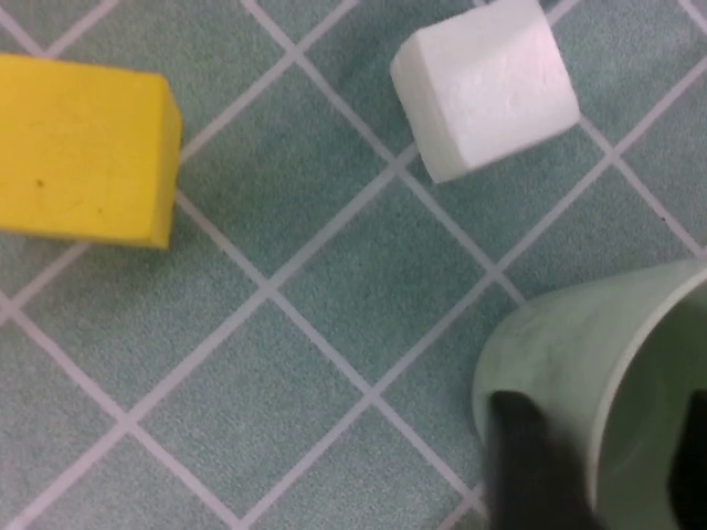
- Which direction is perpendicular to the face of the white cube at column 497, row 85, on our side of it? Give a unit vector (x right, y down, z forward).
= x=0.24, y=-0.04, z=-0.97
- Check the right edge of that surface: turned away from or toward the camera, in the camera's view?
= away from the camera
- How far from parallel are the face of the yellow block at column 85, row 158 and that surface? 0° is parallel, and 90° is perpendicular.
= 7°
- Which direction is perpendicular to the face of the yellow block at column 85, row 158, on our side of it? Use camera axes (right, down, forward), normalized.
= x=0.13, y=-0.06, z=-0.99
